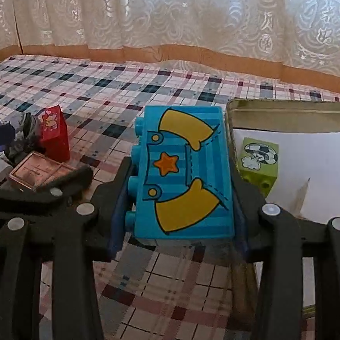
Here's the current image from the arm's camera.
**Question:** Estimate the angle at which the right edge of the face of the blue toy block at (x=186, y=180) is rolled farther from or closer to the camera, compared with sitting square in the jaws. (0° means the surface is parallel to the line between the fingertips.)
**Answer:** 1 degree farther

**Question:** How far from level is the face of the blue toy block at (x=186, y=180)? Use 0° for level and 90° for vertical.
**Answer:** 19 degrees

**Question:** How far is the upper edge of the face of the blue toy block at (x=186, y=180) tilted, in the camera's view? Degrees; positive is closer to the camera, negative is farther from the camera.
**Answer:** -20

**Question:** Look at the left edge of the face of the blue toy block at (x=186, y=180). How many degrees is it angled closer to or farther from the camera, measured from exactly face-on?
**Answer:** 3 degrees closer

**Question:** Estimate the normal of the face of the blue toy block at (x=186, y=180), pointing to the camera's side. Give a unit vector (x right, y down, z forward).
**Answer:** x=-0.01, y=-0.39, z=-0.92

